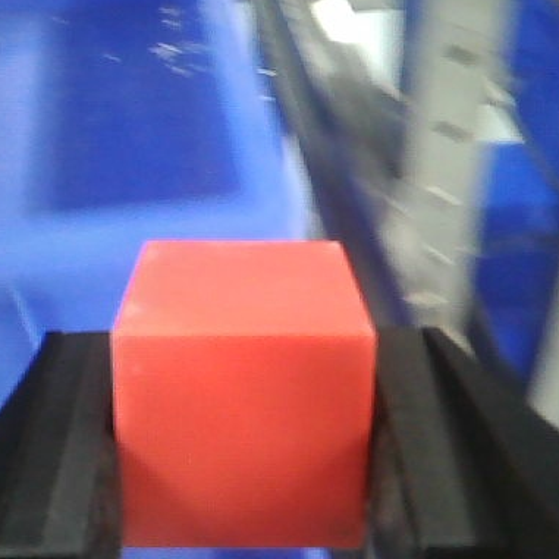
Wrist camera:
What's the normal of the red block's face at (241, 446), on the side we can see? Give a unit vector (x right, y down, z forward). [0.11, 0.46, -0.88]
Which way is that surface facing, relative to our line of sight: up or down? down
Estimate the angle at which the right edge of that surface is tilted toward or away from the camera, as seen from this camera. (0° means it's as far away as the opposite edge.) 5 degrees away from the camera
